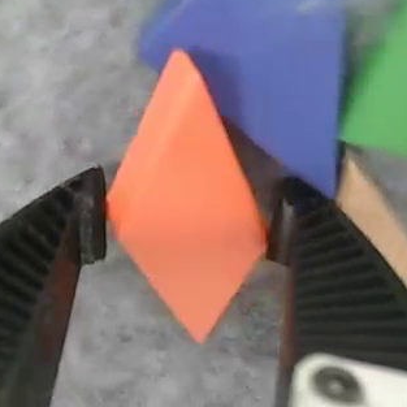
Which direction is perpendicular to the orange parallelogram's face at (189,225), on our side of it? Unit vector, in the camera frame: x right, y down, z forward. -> x=0.16, y=0.57, z=-0.81
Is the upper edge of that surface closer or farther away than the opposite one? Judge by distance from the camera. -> closer
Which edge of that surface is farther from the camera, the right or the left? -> right
